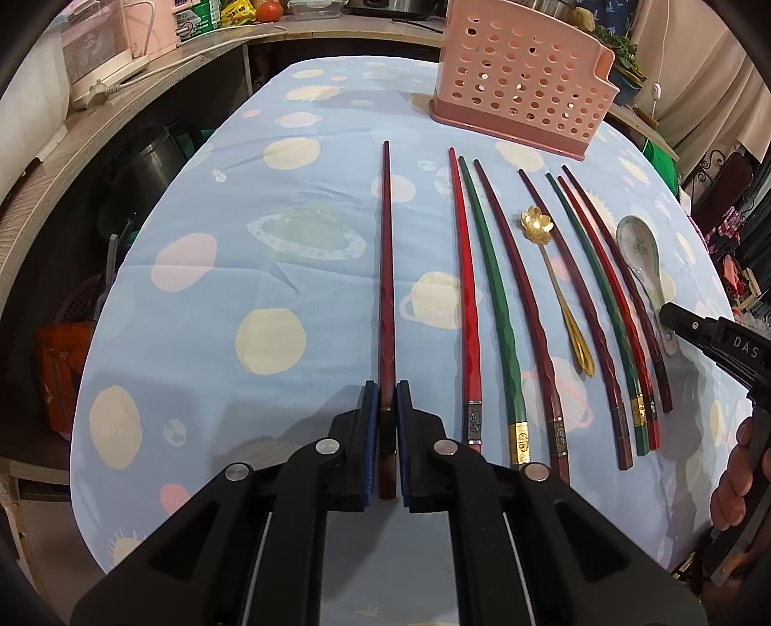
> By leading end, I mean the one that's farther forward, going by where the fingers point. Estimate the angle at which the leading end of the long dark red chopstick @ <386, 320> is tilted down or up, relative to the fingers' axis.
up by 47 degrees
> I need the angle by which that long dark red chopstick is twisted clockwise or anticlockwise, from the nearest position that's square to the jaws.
0 degrees
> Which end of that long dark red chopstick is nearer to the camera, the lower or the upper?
lower
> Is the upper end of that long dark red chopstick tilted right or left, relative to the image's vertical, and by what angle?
0 degrees
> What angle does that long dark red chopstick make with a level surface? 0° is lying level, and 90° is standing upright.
1 degree
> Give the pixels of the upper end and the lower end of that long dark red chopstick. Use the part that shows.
<386, 141> and <387, 499>
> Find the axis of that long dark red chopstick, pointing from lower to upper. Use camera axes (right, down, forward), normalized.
x=0.00, y=-0.89, z=0.46
